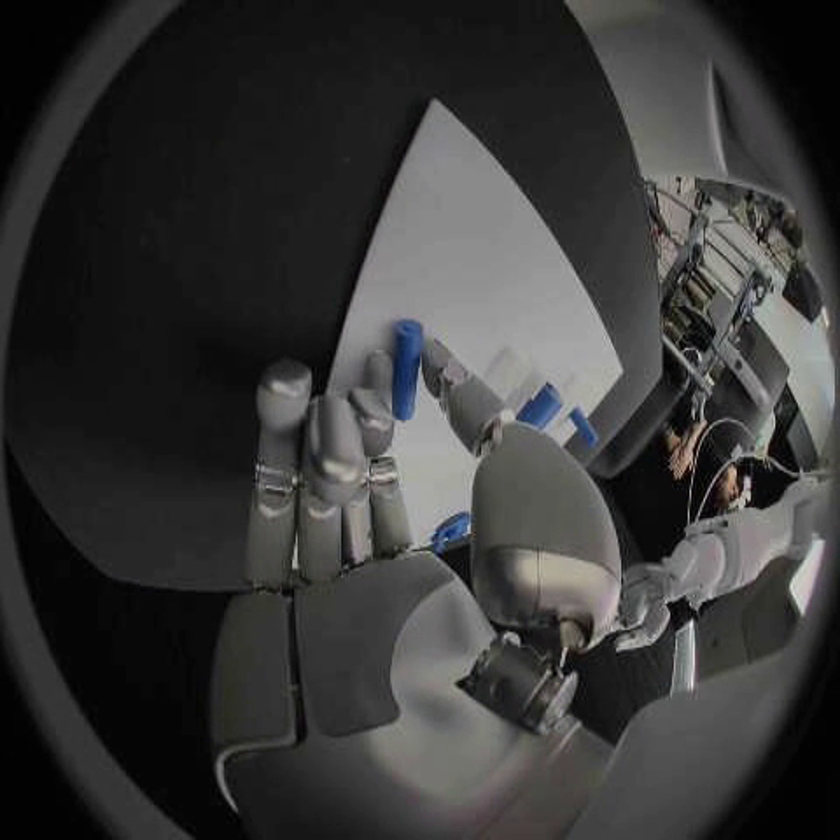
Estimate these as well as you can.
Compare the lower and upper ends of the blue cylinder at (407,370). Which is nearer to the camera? Upper.
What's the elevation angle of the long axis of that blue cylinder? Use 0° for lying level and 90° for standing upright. 1°.
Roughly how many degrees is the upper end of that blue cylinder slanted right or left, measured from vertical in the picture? Right by 5°.
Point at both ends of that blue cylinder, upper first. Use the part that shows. (411,320) and (402,419)
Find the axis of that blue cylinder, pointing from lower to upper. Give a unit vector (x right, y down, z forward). x=0.12, y=-0.70, z=-0.70
